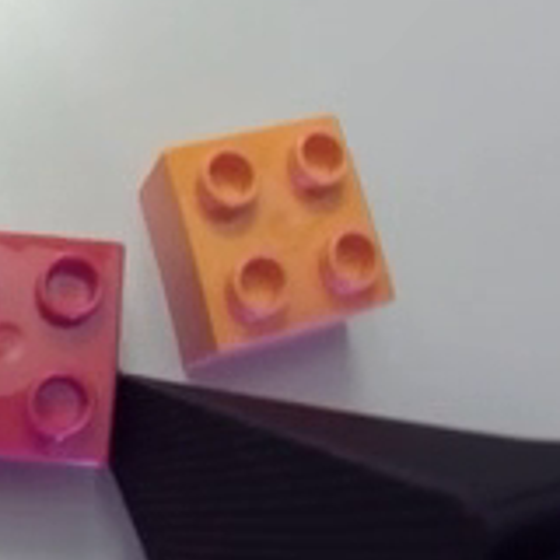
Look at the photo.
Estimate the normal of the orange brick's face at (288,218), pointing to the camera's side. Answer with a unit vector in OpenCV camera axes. (0.36, -0.23, -0.90)
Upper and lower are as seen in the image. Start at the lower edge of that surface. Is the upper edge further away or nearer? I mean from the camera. further away
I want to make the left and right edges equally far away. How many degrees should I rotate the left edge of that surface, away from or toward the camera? turn it away from the camera by 22 deg
